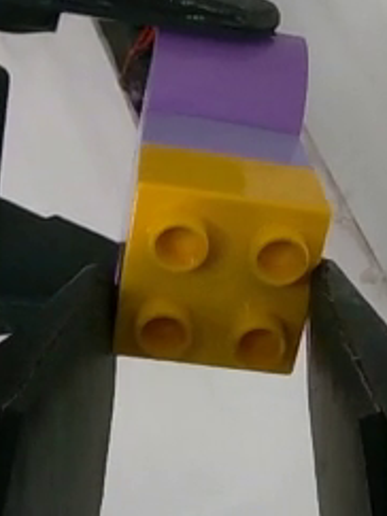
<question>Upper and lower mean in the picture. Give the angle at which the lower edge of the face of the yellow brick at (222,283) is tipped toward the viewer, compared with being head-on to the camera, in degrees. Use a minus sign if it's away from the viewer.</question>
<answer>-28</answer>
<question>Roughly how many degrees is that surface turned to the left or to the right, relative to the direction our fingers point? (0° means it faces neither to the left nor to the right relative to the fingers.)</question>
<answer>right by 2°</answer>
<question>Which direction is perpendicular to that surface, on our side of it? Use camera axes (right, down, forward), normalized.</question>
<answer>x=-0.03, y=0.44, z=-0.90</answer>
